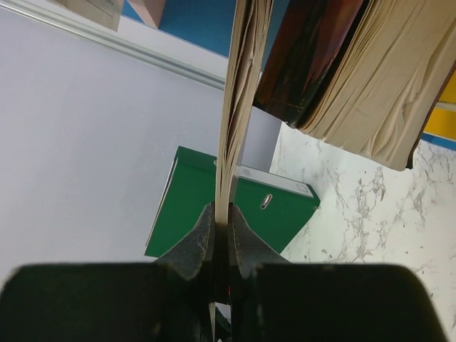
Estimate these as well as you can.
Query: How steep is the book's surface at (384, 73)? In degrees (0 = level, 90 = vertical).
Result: 78°
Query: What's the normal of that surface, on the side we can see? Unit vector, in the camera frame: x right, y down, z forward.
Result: (-0.02, 0.30, -0.95)
